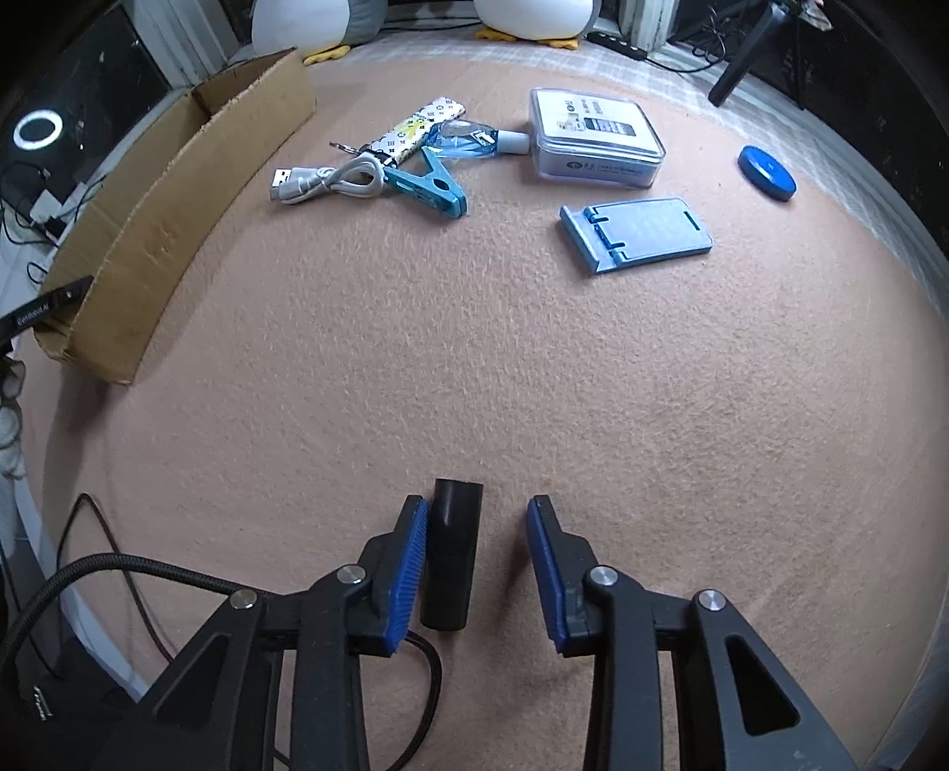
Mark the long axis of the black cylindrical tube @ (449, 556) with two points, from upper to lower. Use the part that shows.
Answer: (459, 480) and (439, 630)
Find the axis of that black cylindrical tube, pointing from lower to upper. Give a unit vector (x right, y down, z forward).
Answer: x=0.13, y=-0.93, z=0.34
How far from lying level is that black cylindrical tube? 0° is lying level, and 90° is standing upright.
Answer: 4 degrees
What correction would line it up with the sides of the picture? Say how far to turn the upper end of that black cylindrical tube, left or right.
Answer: turn it left by 8 degrees
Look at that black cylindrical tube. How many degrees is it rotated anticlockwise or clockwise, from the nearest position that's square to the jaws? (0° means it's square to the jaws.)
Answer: clockwise by 8 degrees
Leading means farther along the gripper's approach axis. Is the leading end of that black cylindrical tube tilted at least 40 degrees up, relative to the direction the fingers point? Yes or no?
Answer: yes
